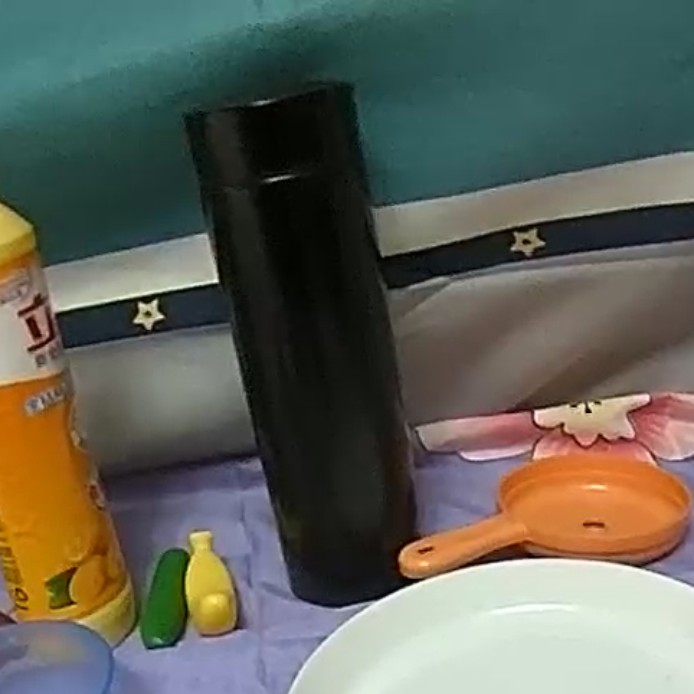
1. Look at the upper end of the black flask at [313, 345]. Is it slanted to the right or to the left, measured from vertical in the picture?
left
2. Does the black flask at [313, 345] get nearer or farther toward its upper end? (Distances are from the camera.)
nearer
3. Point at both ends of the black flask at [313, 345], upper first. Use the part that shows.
[257, 97] and [369, 599]
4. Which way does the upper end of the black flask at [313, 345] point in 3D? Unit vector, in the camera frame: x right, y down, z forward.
x=-0.19, y=-0.94, z=-0.28
